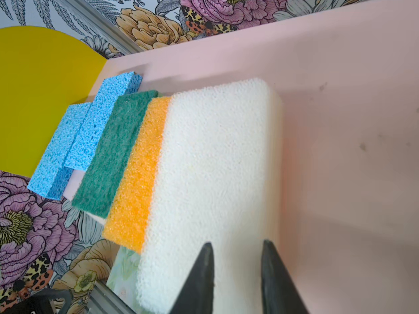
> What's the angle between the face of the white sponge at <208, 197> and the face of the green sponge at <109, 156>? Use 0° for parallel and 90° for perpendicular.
8 deg
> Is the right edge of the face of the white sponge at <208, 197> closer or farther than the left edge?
Closer
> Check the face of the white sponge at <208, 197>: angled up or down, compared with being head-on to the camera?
Up
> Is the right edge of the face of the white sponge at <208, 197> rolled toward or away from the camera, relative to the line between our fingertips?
Toward
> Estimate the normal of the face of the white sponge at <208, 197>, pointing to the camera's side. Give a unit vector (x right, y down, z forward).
(-0.50, -0.28, -0.82)
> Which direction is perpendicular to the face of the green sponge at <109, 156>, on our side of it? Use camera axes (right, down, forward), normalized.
(-0.60, -0.31, -0.73)
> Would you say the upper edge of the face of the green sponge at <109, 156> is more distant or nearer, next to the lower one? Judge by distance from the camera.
More distant
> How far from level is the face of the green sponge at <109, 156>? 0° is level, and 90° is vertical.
1 deg
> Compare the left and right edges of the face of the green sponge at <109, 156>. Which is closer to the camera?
Right
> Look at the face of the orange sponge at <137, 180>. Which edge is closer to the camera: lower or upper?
Lower
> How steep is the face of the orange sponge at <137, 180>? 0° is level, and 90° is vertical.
2 deg
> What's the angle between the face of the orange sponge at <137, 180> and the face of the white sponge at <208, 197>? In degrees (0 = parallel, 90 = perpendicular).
7 deg
